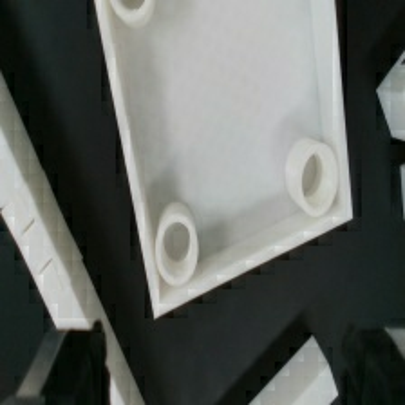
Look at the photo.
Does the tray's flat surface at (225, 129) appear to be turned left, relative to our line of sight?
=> no
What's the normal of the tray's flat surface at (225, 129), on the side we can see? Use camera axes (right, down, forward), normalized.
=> (0.11, 0.21, -0.97)
